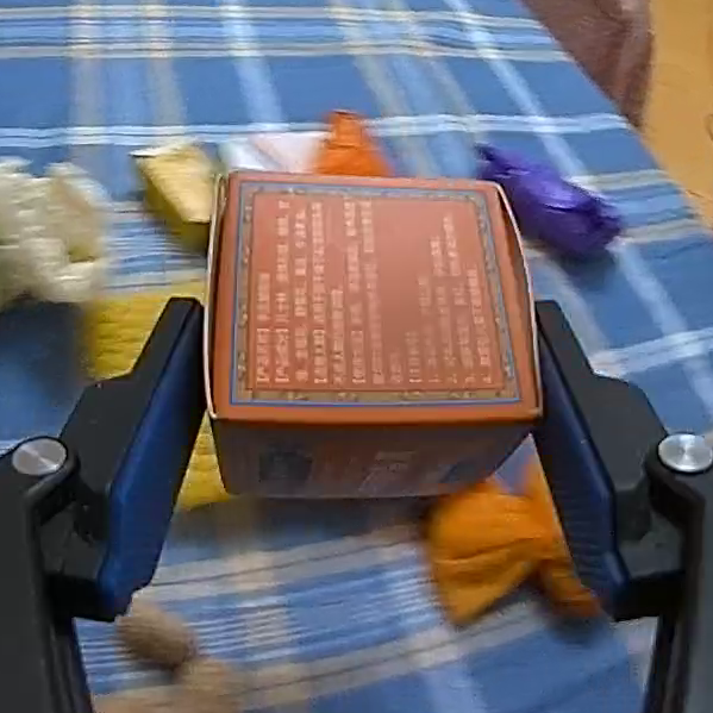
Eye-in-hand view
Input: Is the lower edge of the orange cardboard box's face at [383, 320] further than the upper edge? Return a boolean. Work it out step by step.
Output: Normal (right, down, forward): [0.17, -0.40, -0.90]
Result: False
